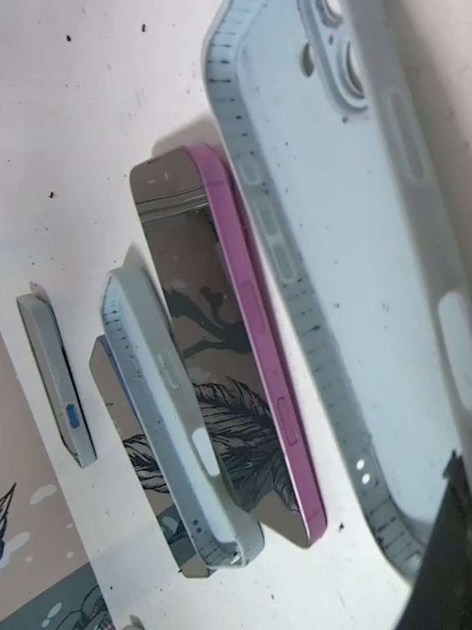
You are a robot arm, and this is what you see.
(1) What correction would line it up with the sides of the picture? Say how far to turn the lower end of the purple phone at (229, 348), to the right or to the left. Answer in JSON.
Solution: {"turn": "left", "degrees": 17}
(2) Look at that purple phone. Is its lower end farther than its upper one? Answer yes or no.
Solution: yes
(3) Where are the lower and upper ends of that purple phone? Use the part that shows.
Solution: (293, 555) and (168, 149)
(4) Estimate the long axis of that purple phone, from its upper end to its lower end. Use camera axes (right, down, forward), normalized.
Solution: x=0.30, y=0.93, z=0.21
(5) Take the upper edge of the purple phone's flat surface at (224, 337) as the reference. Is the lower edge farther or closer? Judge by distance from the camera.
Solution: farther
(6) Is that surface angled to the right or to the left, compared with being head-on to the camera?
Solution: left
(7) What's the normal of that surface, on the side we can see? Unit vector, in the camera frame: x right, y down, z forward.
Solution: x=-0.82, y=0.37, z=-0.43
